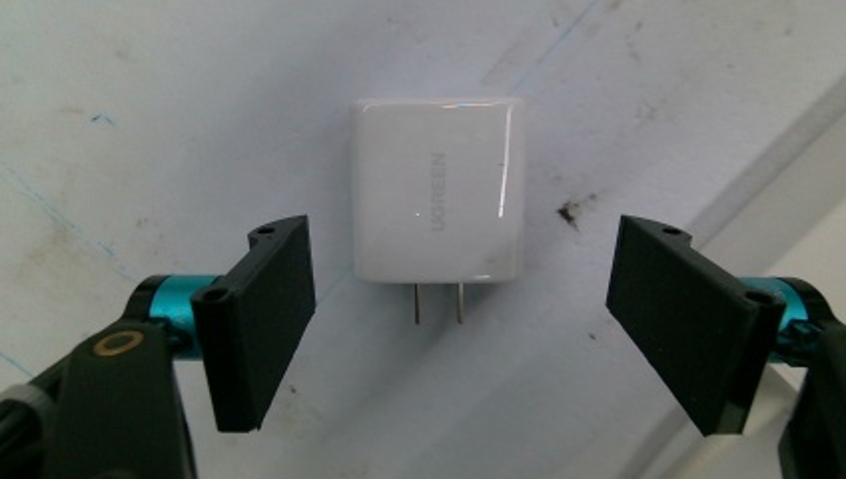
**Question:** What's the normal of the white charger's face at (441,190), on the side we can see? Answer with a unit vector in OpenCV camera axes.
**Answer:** x=-0.04, y=0.13, z=-0.99

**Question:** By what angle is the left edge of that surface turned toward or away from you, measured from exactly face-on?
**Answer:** 0°

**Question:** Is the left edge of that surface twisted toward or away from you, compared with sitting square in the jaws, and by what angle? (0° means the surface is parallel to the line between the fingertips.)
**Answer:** 2° away from me

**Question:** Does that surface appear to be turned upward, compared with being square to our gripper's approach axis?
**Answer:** yes

